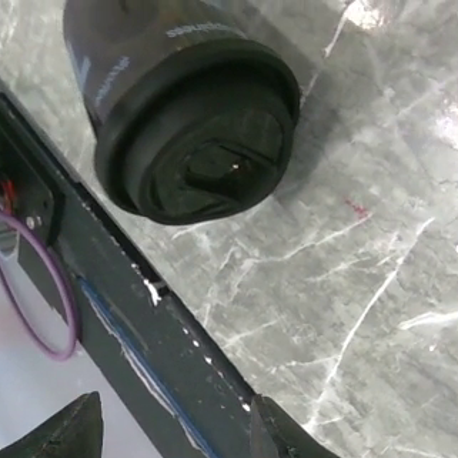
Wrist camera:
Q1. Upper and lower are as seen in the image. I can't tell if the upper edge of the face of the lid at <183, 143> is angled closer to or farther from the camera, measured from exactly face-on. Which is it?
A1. closer to the camera

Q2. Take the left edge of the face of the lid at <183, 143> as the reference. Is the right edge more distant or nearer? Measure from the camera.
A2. more distant

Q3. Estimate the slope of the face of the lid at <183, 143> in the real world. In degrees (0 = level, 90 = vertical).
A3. 79 degrees

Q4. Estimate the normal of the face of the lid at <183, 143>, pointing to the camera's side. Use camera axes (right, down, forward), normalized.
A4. x=0.43, y=0.73, z=-0.52

